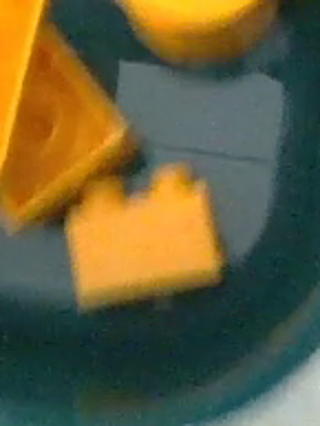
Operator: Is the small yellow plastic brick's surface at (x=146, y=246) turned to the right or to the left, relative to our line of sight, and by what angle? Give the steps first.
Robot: Normal (right, down, forward): (-0.12, -0.10, -0.99)
Result: Left by 8 deg
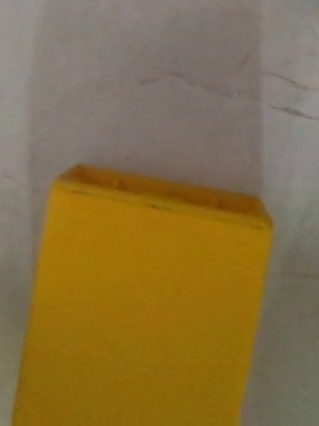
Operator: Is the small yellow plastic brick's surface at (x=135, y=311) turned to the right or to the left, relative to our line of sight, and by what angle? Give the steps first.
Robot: Normal (right, down, forward): (-0.05, 0.24, -0.97)
Result: Left by 5 deg
